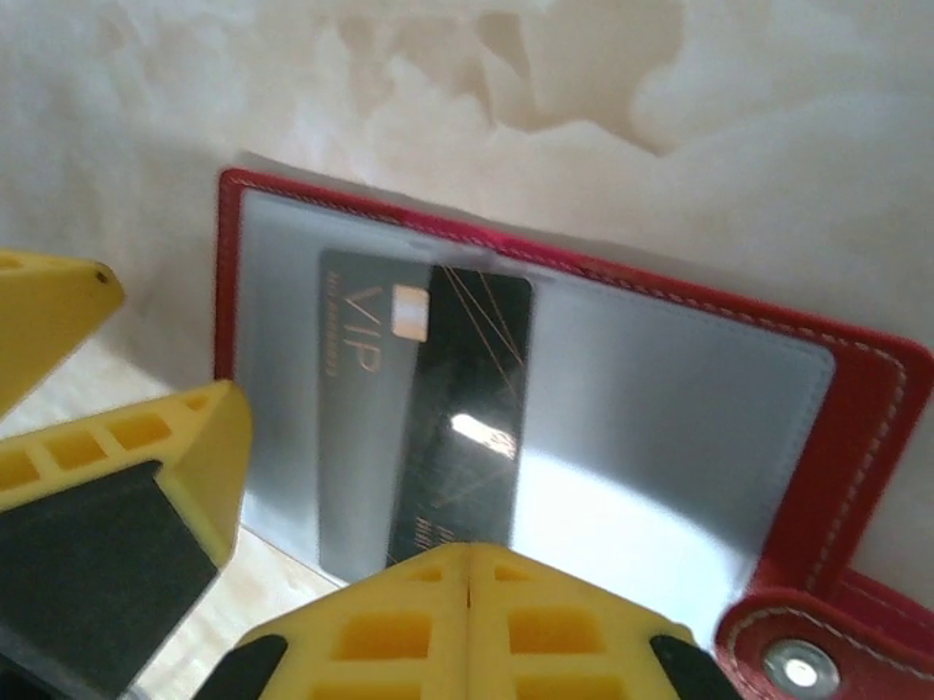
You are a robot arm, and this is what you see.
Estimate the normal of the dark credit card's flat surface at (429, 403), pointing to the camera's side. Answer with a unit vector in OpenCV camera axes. [-0.51, 0.19, -0.84]
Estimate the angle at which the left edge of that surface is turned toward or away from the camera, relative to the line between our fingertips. Away by 31 degrees
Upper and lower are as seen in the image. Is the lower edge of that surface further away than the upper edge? Yes
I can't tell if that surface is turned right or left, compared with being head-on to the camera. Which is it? Left
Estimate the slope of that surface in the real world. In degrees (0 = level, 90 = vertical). 1 degree
